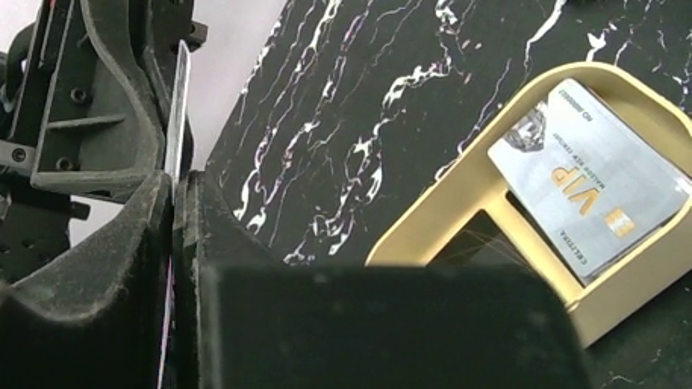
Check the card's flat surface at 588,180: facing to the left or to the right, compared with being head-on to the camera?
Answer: To the left
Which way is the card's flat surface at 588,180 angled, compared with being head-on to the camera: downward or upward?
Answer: Upward
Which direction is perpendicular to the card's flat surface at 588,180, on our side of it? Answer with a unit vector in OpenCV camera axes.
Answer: (-0.72, -0.30, -0.62)
